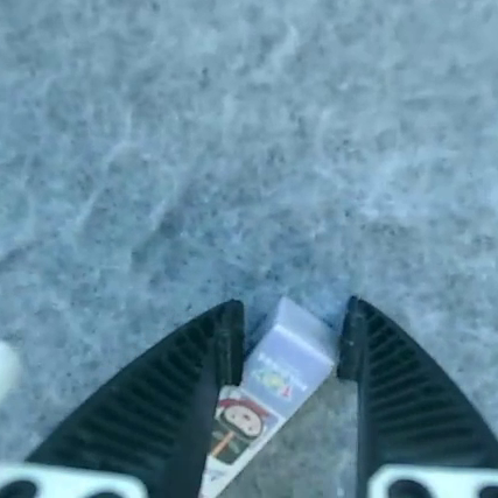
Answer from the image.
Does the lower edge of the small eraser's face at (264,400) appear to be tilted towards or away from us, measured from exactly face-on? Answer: away
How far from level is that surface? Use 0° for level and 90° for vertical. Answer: 3 degrees
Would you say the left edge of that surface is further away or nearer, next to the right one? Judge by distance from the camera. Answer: further away
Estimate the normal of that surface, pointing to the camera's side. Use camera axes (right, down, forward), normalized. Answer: [-0.25, 0.32, -0.91]
